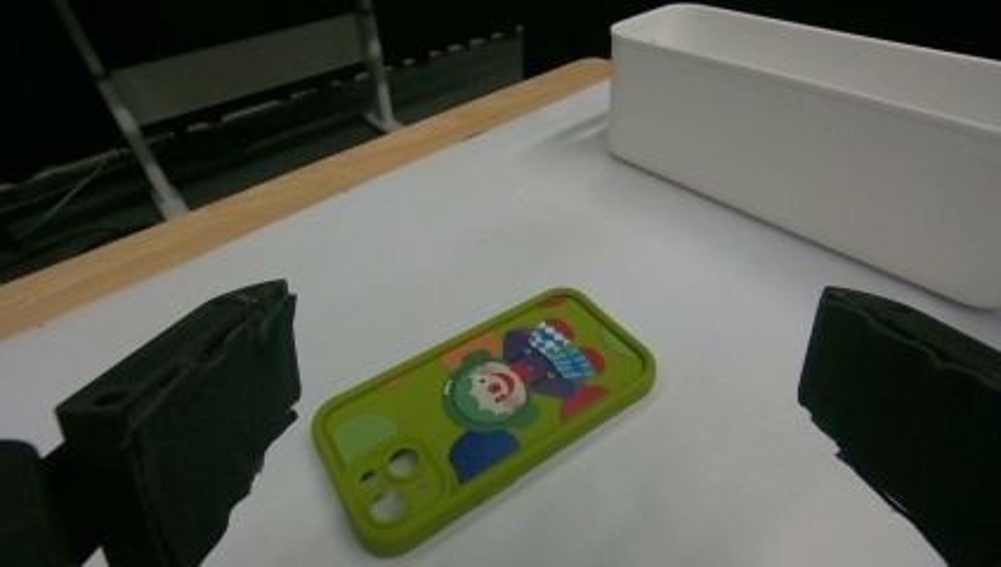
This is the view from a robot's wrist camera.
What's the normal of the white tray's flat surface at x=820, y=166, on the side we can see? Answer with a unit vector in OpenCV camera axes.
[-0.73, 0.52, -0.44]

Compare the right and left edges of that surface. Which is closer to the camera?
The right edge.

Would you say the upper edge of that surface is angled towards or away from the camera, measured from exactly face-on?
Towards the camera.

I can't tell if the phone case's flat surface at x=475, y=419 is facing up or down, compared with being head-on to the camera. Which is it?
Up.

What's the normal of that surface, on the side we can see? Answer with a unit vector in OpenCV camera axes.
[-0.03, -0.74, -0.67]

